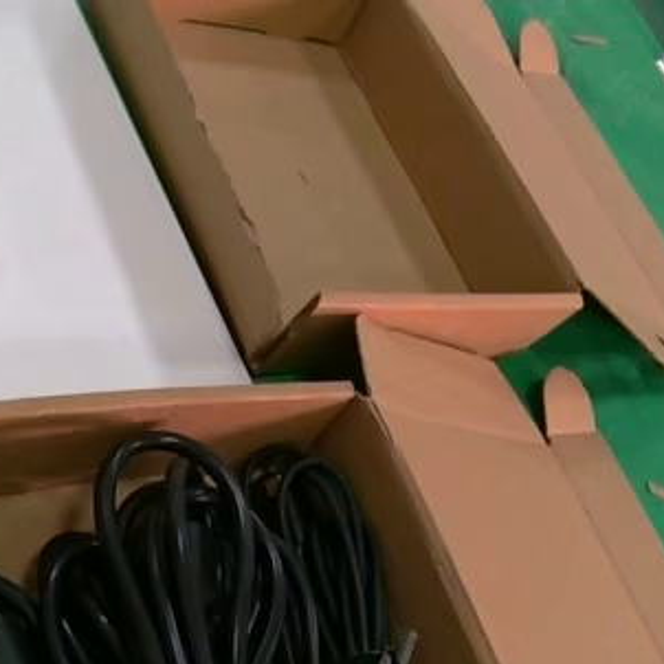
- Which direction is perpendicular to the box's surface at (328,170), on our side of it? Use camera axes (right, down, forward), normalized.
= x=0.53, y=-0.58, z=-0.62
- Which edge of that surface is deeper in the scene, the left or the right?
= Right.
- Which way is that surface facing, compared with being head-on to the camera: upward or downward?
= Up.
